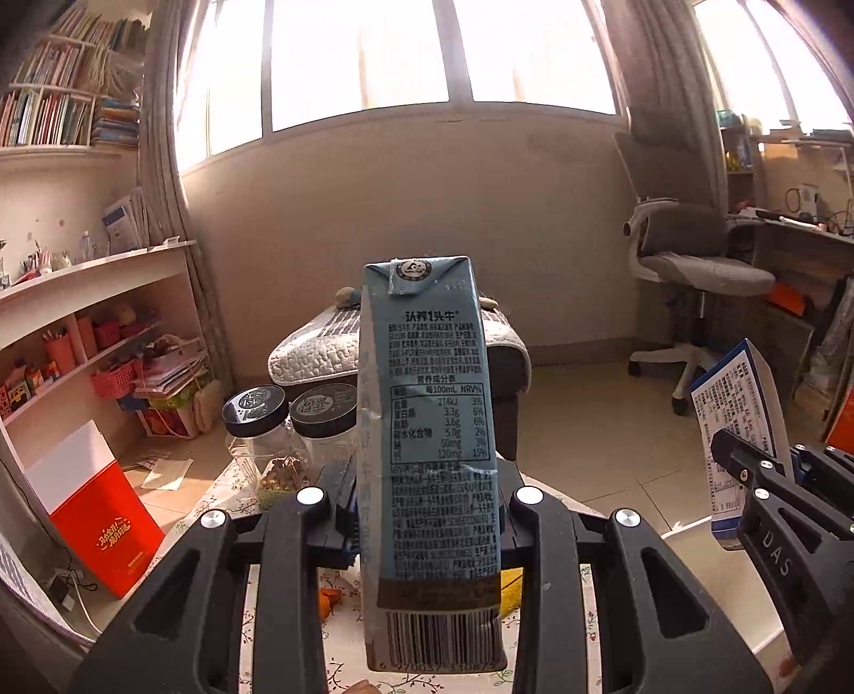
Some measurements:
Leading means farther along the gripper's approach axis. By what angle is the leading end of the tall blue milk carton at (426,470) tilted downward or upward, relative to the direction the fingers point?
Upward by 53 degrees.
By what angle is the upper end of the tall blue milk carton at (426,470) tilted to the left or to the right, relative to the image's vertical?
To the left by 1 degree.
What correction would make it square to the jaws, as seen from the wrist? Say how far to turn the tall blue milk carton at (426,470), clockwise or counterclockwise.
Turn it clockwise by 1 degree.
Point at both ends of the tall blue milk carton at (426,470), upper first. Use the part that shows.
(423,257) and (428,677)
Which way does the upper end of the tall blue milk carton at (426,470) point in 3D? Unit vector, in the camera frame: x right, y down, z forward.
x=-0.02, y=-0.92, z=0.39
